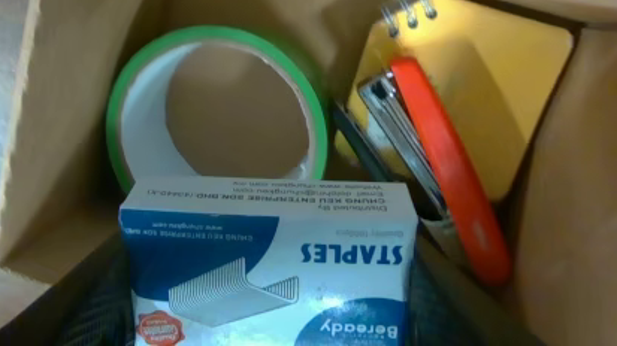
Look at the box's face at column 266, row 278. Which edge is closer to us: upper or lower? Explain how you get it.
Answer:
Normal (right, down, forward): x=0.03, y=0.41, z=-0.91
Result: Upper
